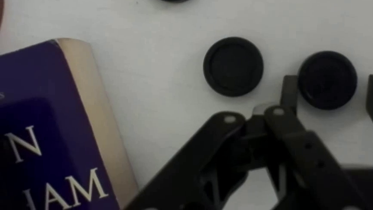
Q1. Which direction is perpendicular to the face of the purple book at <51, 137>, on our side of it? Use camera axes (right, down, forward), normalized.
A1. [-0.22, 0.20, -0.95]

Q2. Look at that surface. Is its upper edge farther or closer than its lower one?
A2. closer

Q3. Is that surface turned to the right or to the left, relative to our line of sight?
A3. to the left

